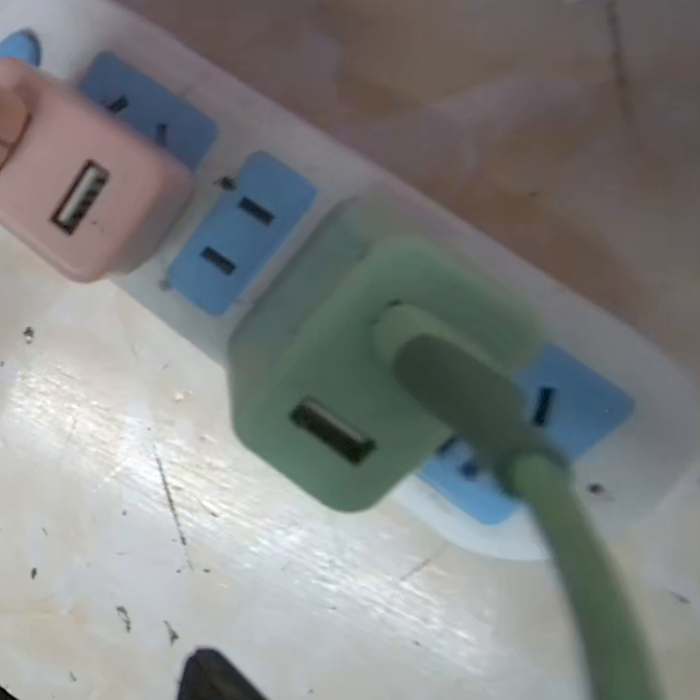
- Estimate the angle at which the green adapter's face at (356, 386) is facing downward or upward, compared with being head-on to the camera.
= Downward by 17 deg.
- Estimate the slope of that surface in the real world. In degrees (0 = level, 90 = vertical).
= 8 deg.
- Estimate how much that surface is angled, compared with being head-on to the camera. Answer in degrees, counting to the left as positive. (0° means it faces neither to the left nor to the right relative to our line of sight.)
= -13
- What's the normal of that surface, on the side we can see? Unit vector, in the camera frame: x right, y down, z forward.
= x=0.21, y=0.23, z=-0.95
